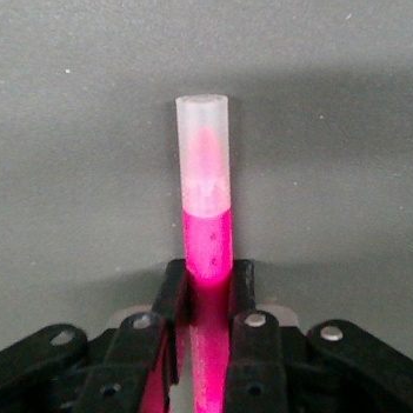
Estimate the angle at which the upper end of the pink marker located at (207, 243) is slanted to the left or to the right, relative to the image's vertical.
left by 2 degrees

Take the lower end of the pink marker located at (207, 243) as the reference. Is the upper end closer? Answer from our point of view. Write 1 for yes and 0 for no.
1

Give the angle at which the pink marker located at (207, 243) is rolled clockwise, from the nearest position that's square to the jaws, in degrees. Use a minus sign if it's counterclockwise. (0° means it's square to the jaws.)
0

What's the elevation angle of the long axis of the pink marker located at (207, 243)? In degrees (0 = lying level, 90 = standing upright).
3 degrees

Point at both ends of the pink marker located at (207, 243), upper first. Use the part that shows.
(201, 95) and (214, 412)

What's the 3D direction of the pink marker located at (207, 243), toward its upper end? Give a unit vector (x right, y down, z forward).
[-0.04, -0.94, -0.35]

